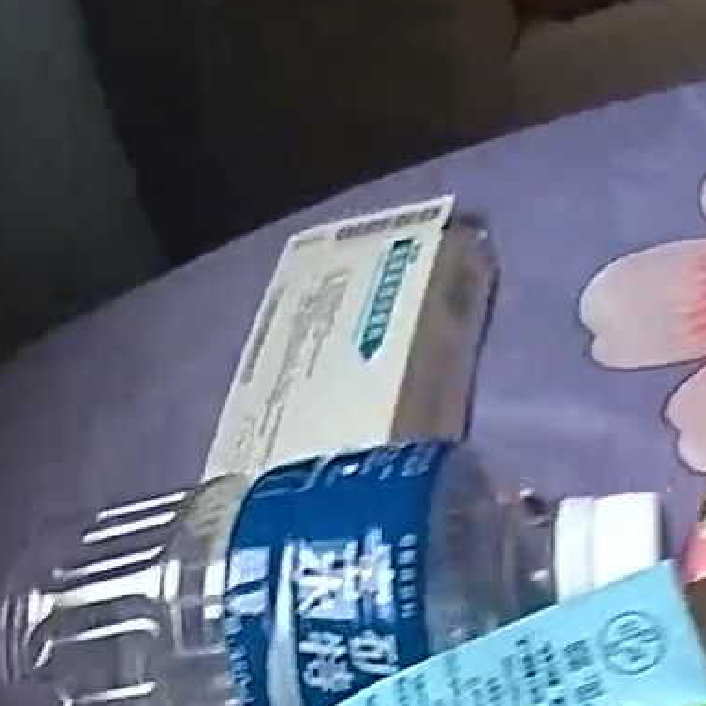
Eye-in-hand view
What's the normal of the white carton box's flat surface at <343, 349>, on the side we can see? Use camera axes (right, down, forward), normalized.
(-0.35, -0.75, -0.56)
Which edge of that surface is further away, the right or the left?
Left.
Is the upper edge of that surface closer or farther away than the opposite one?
Farther away.
